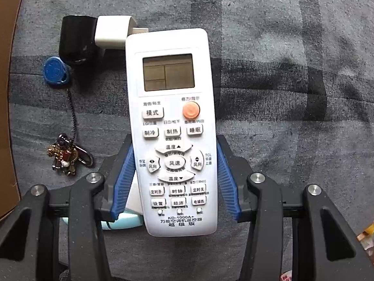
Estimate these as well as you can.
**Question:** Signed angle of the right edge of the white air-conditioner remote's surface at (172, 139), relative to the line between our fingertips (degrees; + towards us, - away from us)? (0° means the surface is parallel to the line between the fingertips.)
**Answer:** 7

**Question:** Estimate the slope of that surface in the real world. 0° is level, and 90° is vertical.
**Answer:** 6°.

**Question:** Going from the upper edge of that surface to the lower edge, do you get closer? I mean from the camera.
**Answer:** No.

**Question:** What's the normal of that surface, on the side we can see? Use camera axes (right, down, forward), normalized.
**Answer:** x=-0.06, y=0.21, z=-0.98

